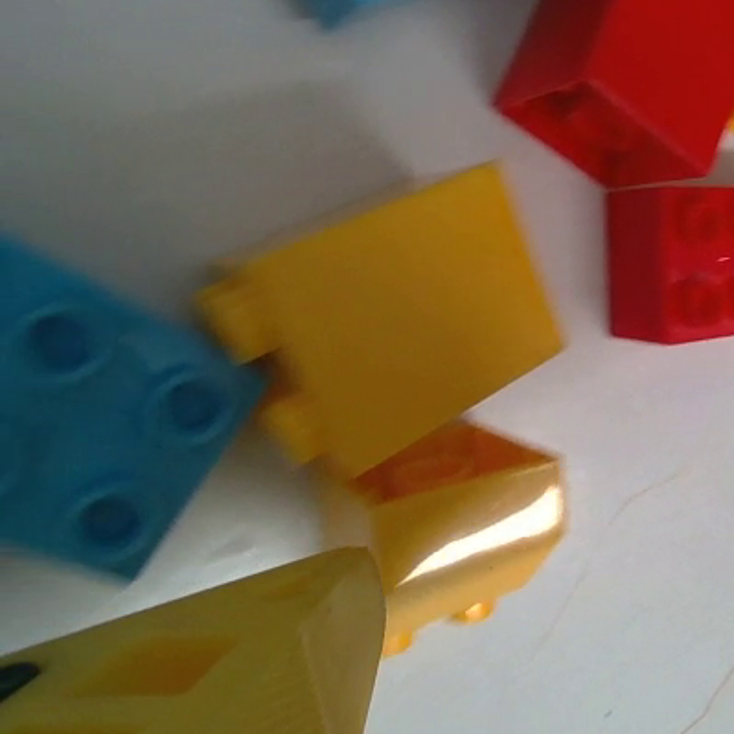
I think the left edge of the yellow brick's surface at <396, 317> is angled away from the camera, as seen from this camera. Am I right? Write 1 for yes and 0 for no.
0
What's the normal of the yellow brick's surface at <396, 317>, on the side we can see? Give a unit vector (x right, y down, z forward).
x=0.32, y=0.13, z=-0.94
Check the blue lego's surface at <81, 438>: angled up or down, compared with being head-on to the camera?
down
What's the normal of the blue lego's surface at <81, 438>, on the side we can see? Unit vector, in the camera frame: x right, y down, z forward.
x=0.37, y=0.11, z=-0.92
